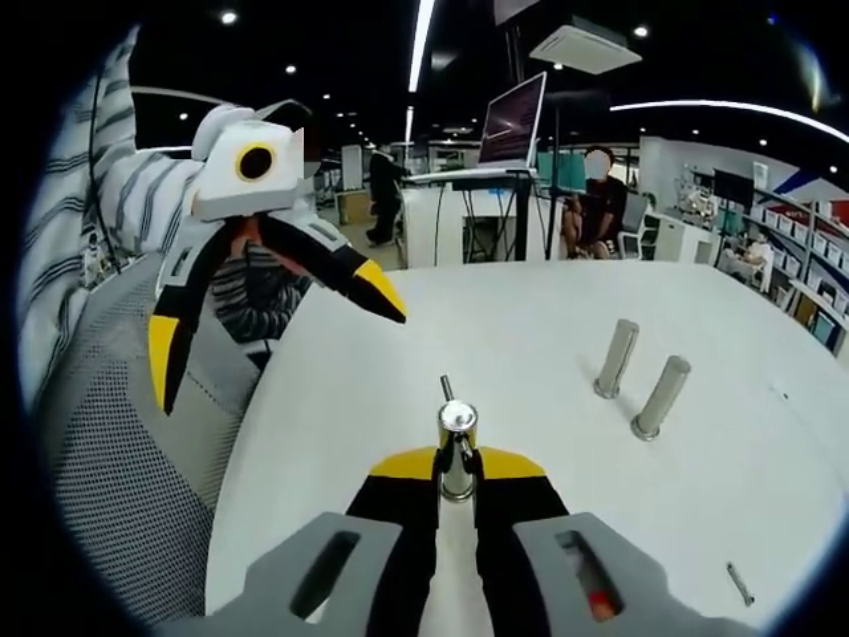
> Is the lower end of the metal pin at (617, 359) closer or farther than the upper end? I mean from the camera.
farther
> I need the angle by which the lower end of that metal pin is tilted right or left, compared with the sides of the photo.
left by 21°
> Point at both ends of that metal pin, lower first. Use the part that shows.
(601, 396) and (630, 321)
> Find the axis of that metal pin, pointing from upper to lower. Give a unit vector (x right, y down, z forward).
[0.02, 0.89, 0.46]
